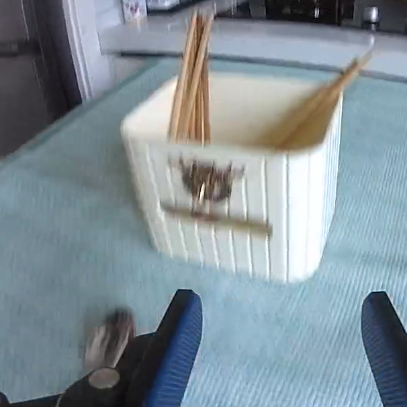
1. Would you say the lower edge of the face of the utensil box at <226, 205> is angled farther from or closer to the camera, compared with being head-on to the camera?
farther from the camera
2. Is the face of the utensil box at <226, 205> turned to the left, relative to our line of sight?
yes
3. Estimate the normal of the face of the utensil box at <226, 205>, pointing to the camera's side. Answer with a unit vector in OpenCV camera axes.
[-0.39, 0.62, -0.68]
